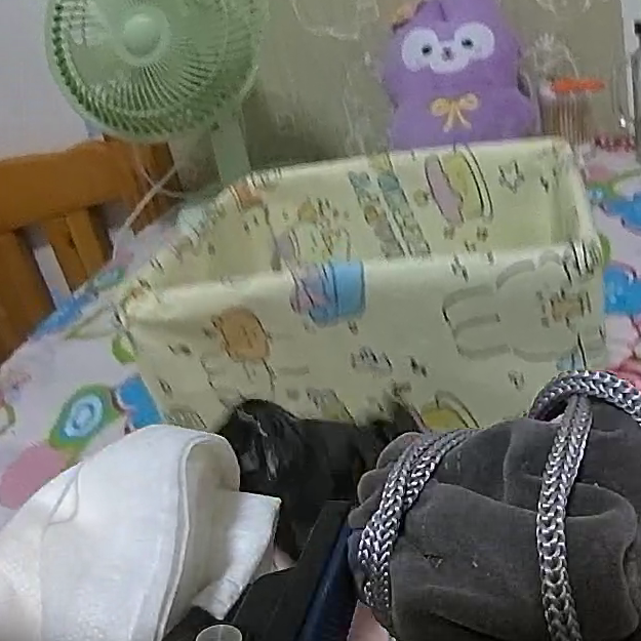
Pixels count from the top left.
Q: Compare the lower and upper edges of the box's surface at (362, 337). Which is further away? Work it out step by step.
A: Normal (right, down, forward): (-0.24, 0.51, -0.83)
Result: Lower
